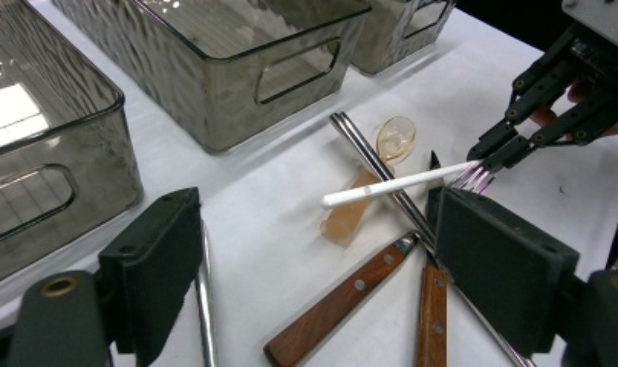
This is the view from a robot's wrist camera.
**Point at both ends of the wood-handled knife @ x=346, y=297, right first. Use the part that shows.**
x=418, y=234 and x=271, y=363

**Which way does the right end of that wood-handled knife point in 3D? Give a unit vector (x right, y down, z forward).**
[0.73, -0.42, 0.54]

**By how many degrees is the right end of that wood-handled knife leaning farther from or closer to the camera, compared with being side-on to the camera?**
farther from the camera by 29 deg

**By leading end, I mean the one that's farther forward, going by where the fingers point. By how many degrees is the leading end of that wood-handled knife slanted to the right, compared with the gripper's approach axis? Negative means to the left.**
51

